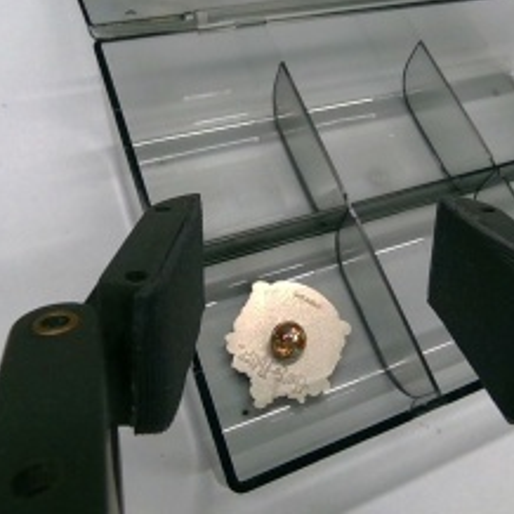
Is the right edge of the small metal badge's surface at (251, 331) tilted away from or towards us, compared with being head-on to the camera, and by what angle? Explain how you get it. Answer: Normal (right, down, forward): x=0.16, y=-0.41, z=-0.90
Result: 9° away
